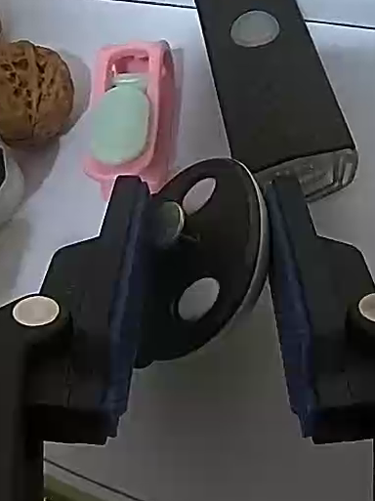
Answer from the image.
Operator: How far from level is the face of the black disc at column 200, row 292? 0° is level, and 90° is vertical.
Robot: 25 degrees
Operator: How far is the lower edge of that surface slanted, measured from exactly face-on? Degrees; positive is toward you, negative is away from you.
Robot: 1
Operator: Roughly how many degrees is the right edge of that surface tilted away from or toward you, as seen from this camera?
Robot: Toward by 29 degrees
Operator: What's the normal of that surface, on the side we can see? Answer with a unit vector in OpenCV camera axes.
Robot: (-0.50, -0.08, -0.86)
